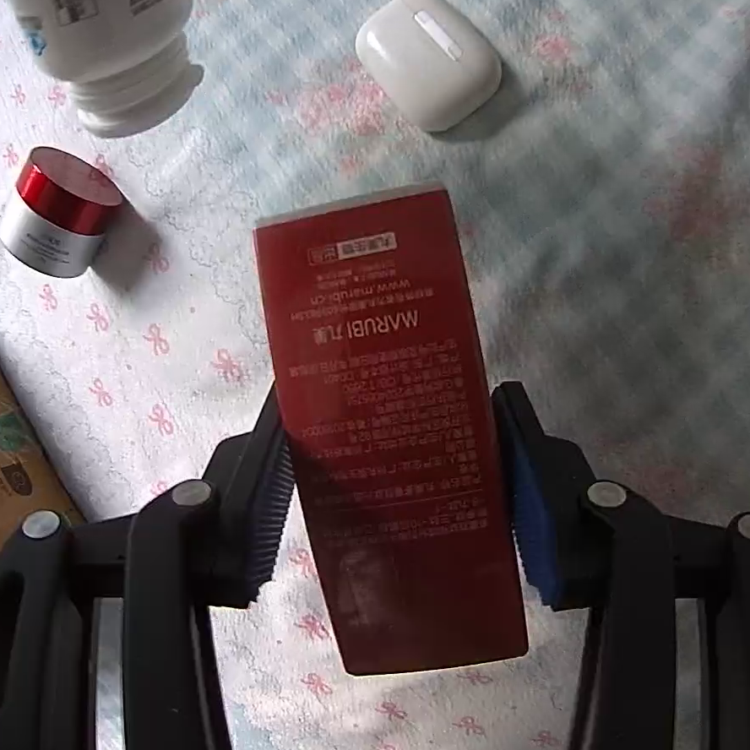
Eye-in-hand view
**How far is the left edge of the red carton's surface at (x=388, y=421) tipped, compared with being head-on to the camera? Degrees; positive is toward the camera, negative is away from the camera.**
-9

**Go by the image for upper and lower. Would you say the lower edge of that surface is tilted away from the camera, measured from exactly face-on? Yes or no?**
yes

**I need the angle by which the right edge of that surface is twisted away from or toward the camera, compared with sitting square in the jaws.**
9 degrees toward

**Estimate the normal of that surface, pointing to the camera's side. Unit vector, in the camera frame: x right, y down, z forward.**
[-0.18, 0.09, -0.98]

